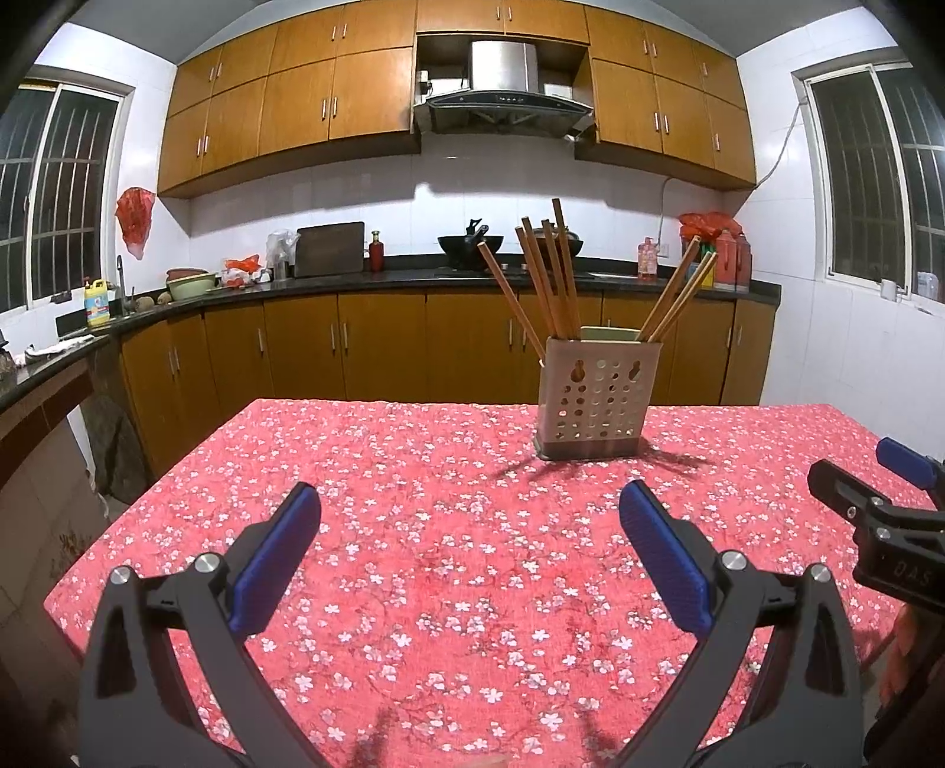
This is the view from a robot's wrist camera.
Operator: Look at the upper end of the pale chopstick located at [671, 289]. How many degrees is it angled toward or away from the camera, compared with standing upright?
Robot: 1 deg away
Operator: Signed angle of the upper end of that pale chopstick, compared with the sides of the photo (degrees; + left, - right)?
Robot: -29
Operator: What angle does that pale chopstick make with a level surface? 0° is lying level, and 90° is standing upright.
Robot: 66 deg
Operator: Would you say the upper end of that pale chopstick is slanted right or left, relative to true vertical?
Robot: right
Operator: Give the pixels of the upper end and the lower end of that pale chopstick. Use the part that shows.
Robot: [699, 237] and [642, 340]
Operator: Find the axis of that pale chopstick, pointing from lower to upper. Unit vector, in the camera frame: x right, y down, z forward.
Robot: [0.37, -0.79, -0.50]
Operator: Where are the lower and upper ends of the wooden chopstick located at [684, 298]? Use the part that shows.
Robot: [650, 344] and [715, 252]
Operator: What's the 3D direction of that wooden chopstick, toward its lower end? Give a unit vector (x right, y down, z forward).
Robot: [-0.48, 0.74, 0.47]
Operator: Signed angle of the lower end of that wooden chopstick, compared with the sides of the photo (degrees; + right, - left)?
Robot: -35
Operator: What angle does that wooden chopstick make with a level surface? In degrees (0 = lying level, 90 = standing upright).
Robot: 60 deg
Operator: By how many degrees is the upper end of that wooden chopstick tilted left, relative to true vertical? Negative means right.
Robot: -30
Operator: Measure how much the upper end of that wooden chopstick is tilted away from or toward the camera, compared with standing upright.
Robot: 7 deg away
